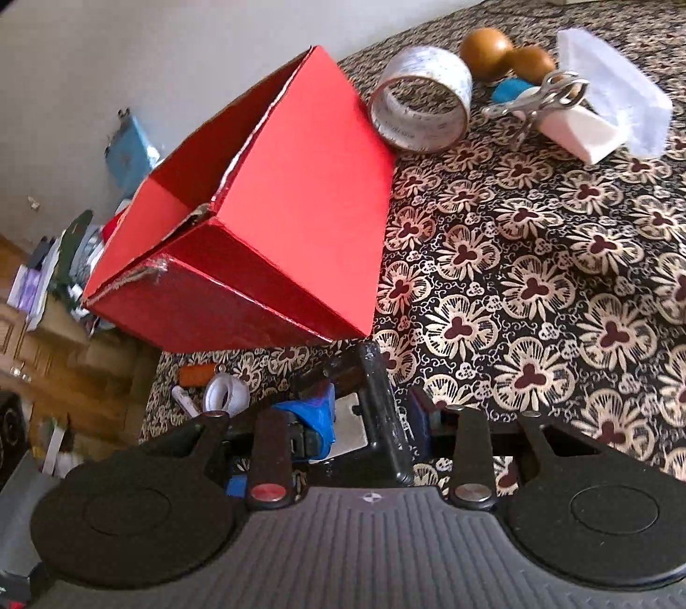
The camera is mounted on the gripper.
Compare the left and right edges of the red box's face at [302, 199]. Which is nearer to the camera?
The left edge.
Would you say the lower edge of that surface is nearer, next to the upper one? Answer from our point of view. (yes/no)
Yes.
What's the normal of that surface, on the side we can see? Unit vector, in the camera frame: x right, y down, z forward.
[0.81, -0.12, -0.58]
